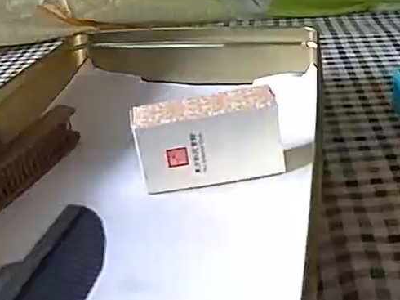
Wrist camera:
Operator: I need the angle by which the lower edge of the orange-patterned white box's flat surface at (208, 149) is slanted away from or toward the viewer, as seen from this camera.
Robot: away by 25 degrees
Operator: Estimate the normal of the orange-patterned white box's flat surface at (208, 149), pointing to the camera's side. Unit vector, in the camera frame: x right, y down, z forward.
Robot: (0.09, 0.42, -0.90)
